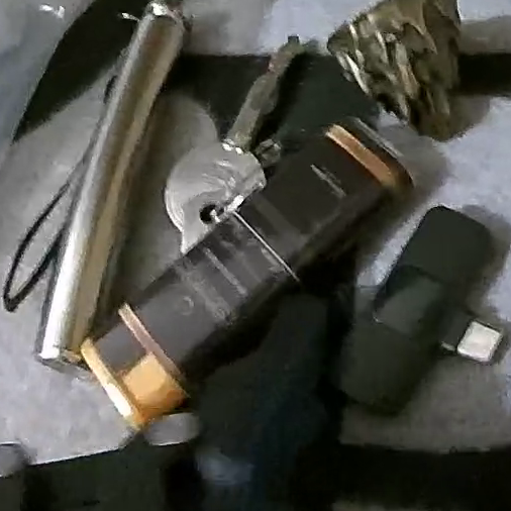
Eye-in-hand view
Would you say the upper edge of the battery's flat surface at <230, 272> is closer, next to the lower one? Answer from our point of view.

No.

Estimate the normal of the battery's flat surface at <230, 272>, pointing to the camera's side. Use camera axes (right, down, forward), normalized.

x=-0.24, y=-0.40, z=-0.88

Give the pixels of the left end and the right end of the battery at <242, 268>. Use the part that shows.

<108, 400> and <382, 139>

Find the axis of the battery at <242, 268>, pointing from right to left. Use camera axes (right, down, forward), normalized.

x=-0.73, y=0.68, z=-0.10

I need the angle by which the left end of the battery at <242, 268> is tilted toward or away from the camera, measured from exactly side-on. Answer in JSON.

{"direction": "toward", "degrees": 5}

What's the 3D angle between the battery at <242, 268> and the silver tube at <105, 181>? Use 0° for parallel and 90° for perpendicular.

40°.

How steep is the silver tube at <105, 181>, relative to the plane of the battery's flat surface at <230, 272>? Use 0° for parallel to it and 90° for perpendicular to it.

0°.

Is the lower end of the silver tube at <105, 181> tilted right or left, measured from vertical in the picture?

Left.

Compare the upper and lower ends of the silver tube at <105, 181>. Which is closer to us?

The lower end.

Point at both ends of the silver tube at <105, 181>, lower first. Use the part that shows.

<62, 366> and <171, 2>

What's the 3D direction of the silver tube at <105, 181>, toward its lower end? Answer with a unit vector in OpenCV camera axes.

x=-0.15, y=0.92, z=-0.37

